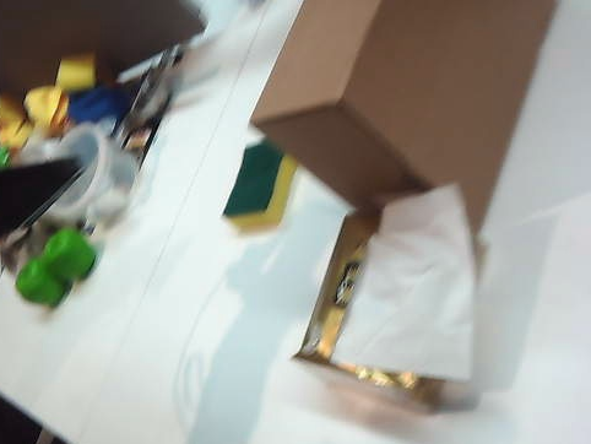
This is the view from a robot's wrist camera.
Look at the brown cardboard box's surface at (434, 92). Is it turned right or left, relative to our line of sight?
Right.
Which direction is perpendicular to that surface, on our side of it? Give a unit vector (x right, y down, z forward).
[0.68, -0.01, -0.74]
